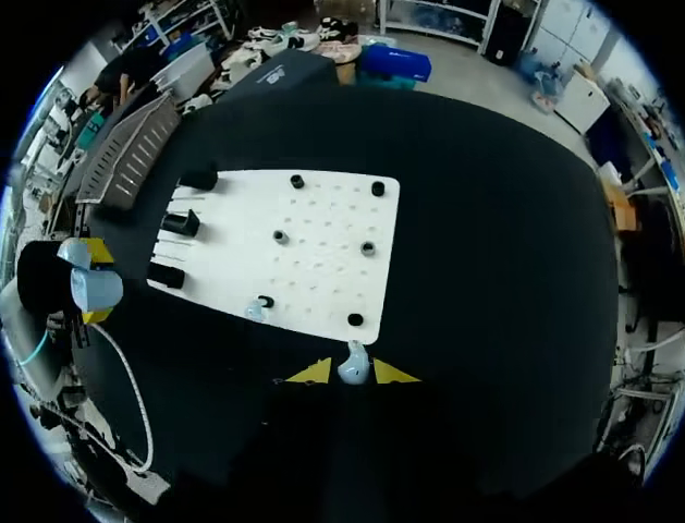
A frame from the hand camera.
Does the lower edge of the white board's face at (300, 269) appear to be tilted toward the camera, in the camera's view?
yep

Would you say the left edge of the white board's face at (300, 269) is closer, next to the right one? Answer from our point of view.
nope

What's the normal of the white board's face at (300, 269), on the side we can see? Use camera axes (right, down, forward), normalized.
[-0.12, -0.24, -0.96]

